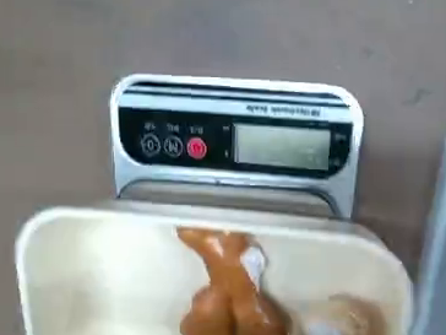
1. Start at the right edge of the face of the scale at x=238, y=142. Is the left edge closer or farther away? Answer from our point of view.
Farther away.
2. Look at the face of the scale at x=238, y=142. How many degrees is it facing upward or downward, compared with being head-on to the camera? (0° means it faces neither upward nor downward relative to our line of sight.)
Down by 4°.
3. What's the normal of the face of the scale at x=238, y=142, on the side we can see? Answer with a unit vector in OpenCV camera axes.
x=-0.24, y=0.11, z=-0.96
